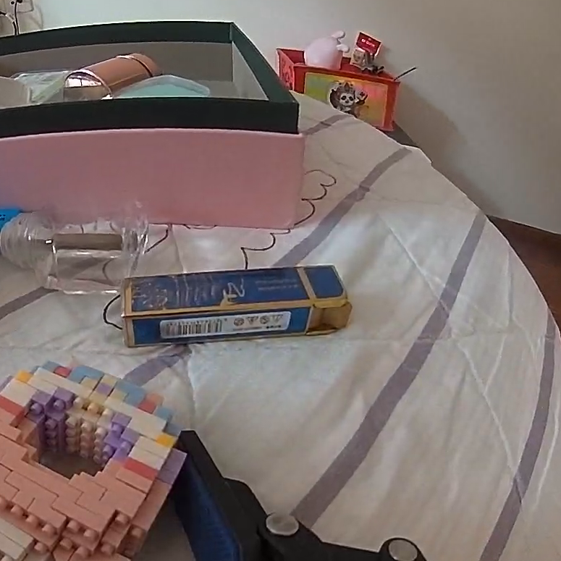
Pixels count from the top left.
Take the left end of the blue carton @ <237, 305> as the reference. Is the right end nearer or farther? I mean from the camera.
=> farther
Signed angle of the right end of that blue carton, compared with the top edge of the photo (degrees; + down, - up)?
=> -3
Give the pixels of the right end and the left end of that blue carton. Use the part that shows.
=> <351, 299> and <122, 313>
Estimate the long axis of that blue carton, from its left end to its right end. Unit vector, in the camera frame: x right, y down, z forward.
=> x=0.96, y=-0.06, z=0.28
